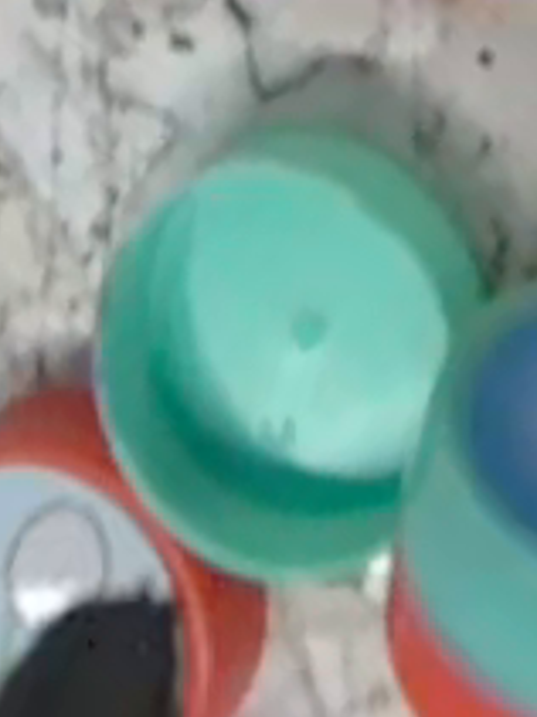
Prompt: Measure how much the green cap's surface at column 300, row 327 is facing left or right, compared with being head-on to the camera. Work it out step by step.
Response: Normal (right, down, forward): (-0.38, 0.53, -0.76)
Result: 25 deg left.

